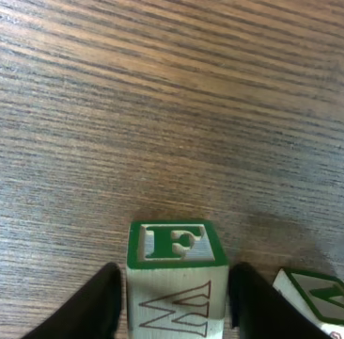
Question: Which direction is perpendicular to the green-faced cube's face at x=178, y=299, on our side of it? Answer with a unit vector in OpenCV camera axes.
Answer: [0.07, 0.25, -0.97]

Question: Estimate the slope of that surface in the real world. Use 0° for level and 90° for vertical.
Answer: 3 degrees

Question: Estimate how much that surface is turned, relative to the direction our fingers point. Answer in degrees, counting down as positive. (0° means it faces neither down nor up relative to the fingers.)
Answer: -11

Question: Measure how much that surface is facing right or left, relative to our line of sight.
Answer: right by 7 degrees

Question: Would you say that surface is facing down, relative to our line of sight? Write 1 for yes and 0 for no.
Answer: 1

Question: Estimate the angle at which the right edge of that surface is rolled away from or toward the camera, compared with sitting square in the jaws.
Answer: away by 6 degrees

